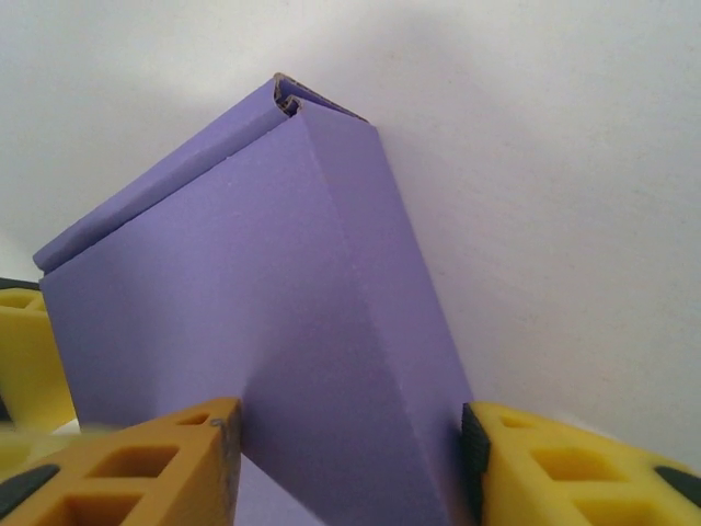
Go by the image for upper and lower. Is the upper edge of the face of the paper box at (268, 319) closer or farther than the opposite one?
closer
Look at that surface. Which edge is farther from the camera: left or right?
left
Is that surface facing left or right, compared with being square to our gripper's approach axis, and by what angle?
left by 30 degrees
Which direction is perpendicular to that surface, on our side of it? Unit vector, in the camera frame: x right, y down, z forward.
x=-0.48, y=0.09, z=-0.87
